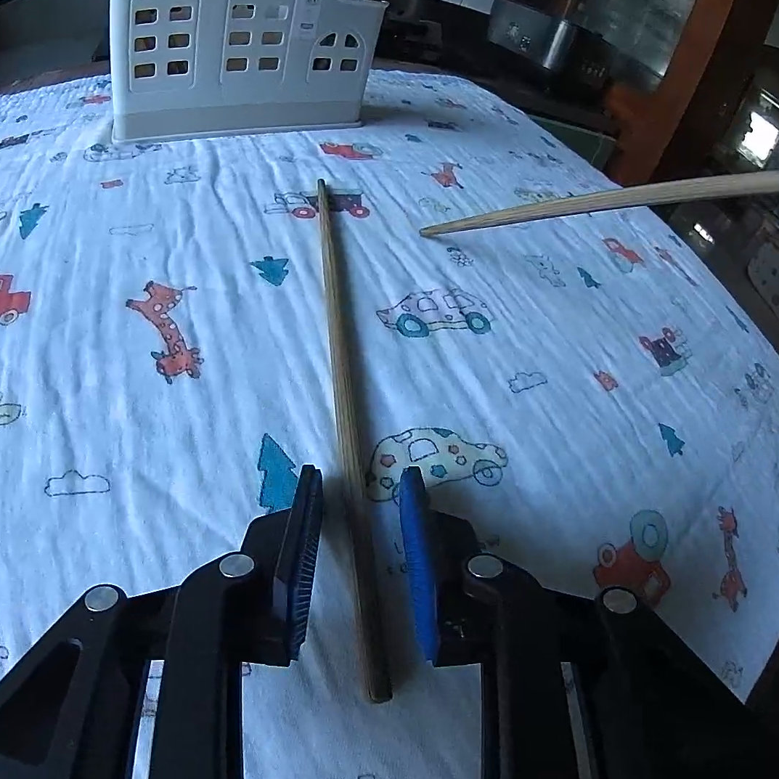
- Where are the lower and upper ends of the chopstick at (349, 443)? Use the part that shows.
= (379, 703) and (323, 179)
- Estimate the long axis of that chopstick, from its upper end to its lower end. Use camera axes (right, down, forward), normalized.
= (0.14, 0.82, -0.55)
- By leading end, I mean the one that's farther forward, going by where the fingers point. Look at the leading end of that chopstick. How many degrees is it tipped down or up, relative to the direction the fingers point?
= 37° up
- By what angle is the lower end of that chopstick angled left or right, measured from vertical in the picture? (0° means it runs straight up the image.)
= 6° right
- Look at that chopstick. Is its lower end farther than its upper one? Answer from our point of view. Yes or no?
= no
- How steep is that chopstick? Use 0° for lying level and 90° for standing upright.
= 1°
